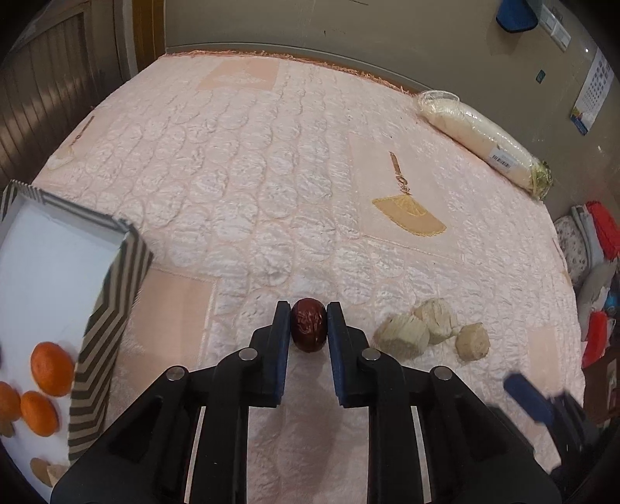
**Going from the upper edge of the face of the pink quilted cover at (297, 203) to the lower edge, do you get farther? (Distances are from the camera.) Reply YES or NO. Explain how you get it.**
Normal (right, down, forward): [0.21, -0.46, -0.86]
Result: NO

